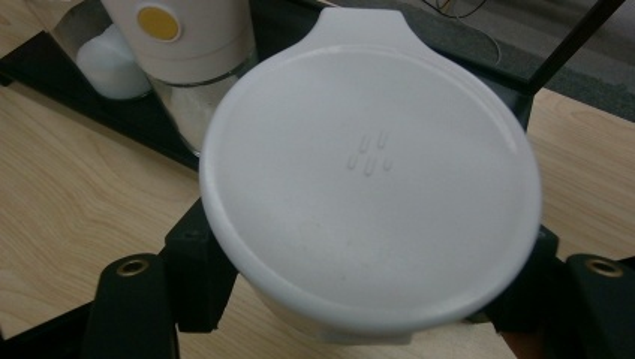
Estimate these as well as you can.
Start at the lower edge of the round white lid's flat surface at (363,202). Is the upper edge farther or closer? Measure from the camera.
Farther
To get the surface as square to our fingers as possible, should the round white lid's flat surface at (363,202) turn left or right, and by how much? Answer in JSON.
{"turn": "left", "degrees": 1}
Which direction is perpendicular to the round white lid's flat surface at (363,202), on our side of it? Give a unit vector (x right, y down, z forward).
[0.02, -0.42, -0.91]
